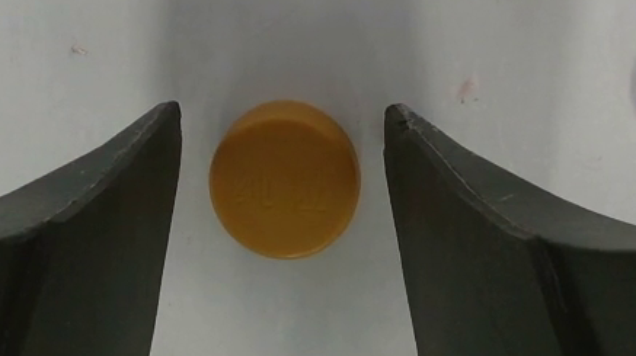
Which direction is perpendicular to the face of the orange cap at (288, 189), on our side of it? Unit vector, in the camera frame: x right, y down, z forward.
(-0.05, 0.29, -0.96)
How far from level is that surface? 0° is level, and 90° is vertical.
2 degrees
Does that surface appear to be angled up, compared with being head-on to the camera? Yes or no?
no
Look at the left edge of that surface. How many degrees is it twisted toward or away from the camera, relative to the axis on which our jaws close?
5 degrees away
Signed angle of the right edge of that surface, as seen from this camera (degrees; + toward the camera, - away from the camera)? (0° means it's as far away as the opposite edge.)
6
